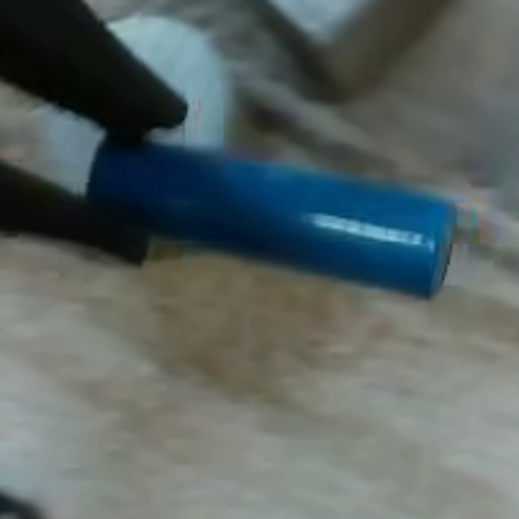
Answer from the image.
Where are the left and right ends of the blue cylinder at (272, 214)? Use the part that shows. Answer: (90, 172) and (450, 255)
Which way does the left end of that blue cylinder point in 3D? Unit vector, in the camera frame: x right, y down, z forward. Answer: [-0.93, -0.21, 0.28]
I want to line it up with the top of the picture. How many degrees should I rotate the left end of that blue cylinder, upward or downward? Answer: turn it downward by 13 degrees
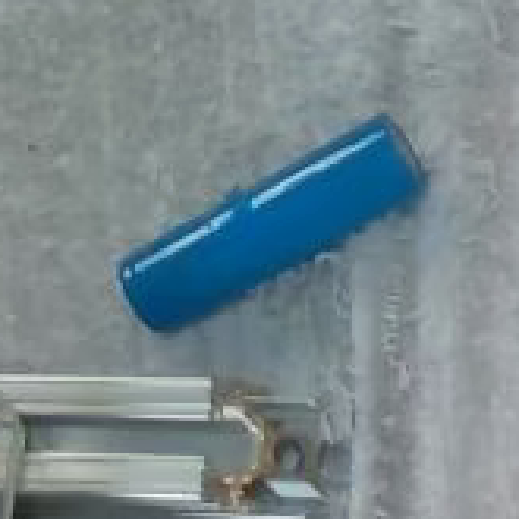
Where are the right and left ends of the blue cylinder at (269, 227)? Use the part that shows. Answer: (410, 148) and (129, 304)
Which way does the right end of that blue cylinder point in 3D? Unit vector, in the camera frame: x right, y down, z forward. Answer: [0.85, -0.47, -0.23]
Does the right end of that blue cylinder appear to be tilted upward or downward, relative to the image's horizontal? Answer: upward
